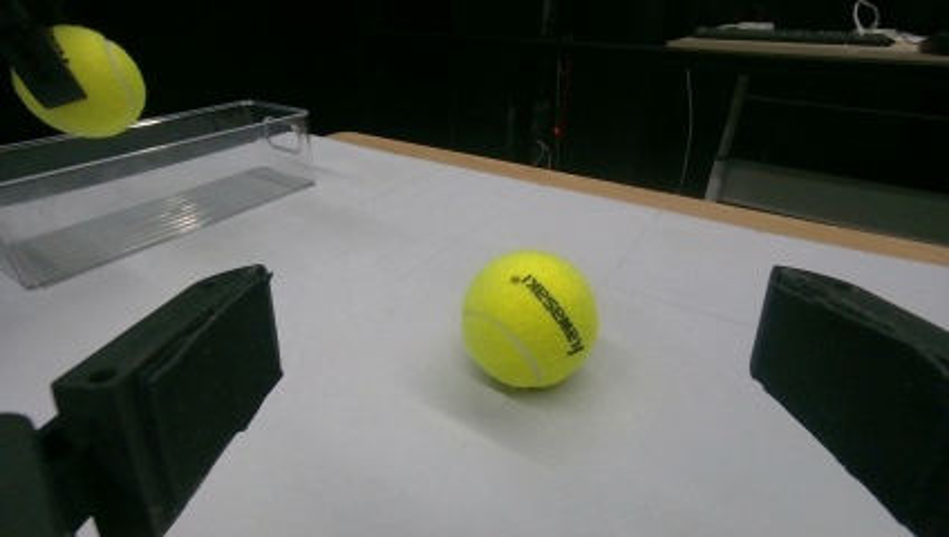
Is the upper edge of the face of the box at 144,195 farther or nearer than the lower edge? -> nearer
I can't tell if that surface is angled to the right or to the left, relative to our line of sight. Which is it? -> right
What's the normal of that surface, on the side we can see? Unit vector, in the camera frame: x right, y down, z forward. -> (0.84, 0.28, -0.46)
